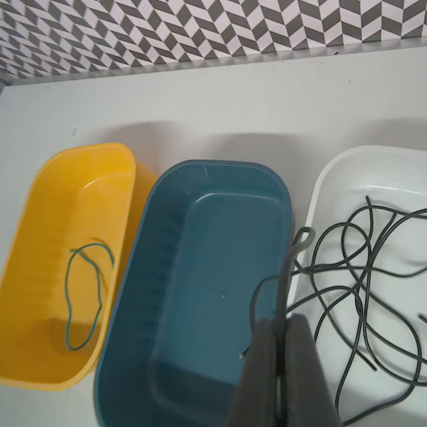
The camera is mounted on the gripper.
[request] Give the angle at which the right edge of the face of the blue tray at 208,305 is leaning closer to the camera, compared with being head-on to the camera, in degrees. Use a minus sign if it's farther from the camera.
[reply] 28
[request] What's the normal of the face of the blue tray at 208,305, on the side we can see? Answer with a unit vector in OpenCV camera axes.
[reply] (-0.46, -0.26, -0.85)
